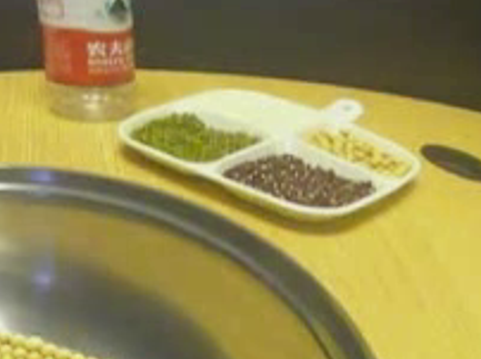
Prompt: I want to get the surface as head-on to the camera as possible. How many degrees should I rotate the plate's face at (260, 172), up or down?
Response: turn it 62° down

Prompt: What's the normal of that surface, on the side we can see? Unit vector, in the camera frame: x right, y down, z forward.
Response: [0.06, -0.87, -0.49]

